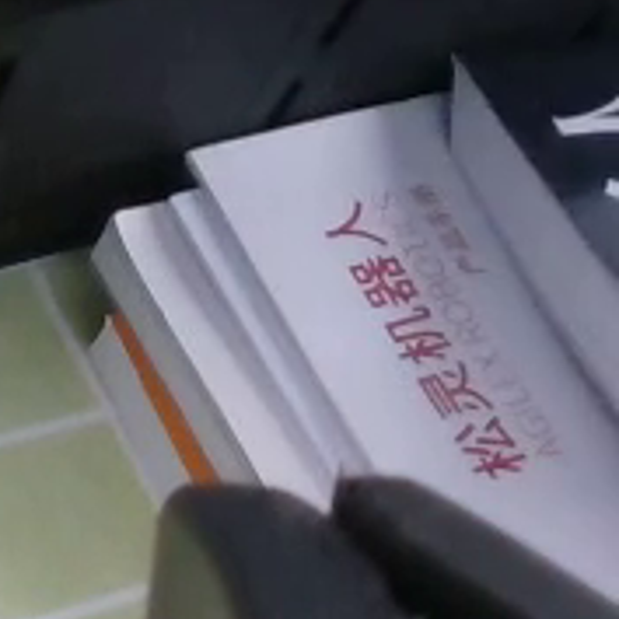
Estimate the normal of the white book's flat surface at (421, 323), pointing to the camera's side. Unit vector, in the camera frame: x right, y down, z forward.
[0.27, -0.51, -0.81]
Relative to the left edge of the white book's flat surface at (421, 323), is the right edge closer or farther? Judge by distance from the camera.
Farther.
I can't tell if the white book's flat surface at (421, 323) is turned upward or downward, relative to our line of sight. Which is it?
Upward.
